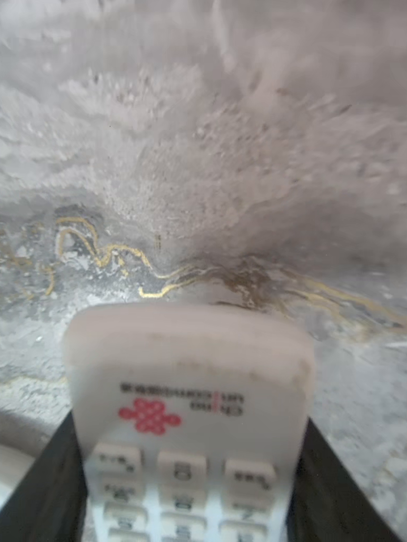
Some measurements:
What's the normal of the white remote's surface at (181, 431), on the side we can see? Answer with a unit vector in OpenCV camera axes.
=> x=-0.07, y=0.47, z=-0.88
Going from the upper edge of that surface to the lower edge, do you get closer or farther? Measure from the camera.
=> Farther.
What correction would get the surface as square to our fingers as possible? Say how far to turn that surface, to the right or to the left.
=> Turn it to the right by 8 degrees.
